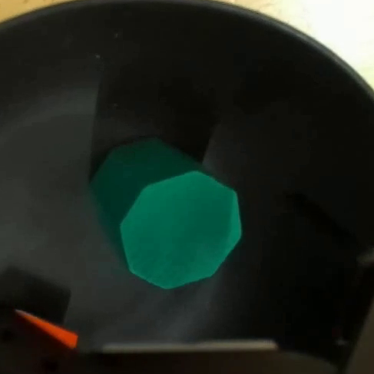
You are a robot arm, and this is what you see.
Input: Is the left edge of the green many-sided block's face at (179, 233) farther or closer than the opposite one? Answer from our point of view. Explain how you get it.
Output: Normal (right, down, forward): x=0.35, y=0.36, z=-0.86
Result: closer
